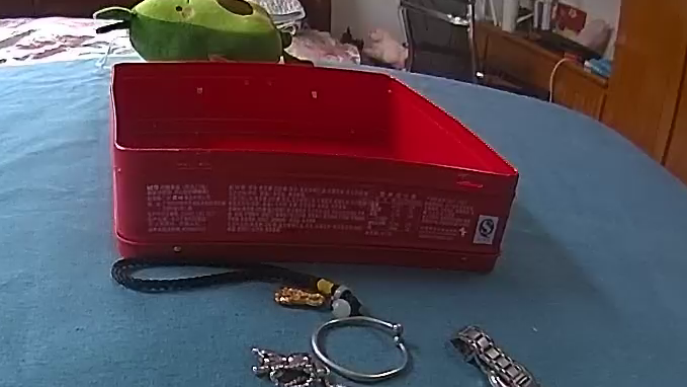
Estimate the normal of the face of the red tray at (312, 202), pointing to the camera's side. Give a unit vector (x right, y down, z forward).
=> (0.30, 0.39, -0.87)
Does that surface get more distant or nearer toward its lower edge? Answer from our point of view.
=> more distant
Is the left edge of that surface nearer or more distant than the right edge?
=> nearer
